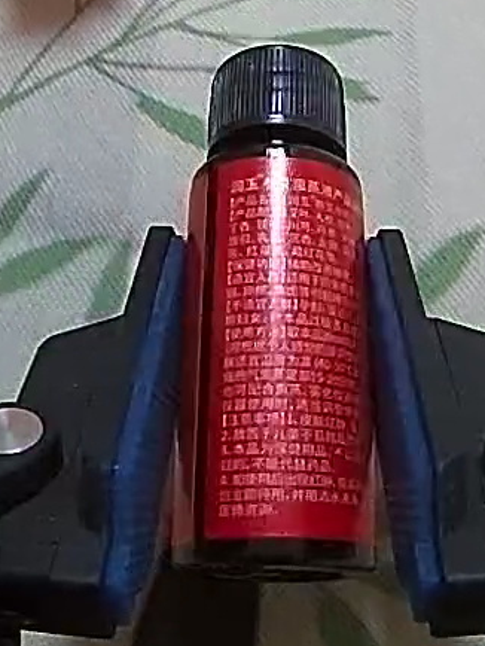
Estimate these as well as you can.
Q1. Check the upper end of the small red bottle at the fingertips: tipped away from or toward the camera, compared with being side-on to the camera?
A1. away

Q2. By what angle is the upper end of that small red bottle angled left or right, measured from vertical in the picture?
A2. 0 deg

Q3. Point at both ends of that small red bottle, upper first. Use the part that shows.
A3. column 272, row 45 and column 274, row 574

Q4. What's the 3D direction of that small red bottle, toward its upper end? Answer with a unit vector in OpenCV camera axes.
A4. (0.01, -0.94, 0.35)

